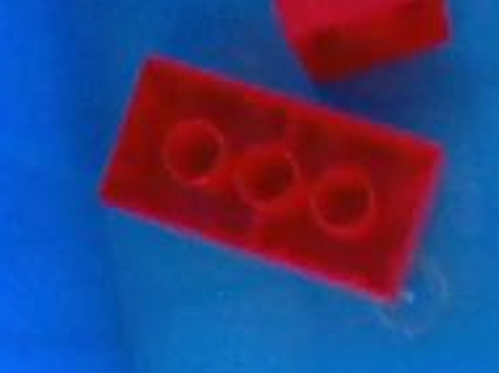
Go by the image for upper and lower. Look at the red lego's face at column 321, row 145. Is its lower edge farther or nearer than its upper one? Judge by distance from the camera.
Nearer.
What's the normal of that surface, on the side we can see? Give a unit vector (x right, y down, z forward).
x=-0.19, y=-0.12, z=-0.97
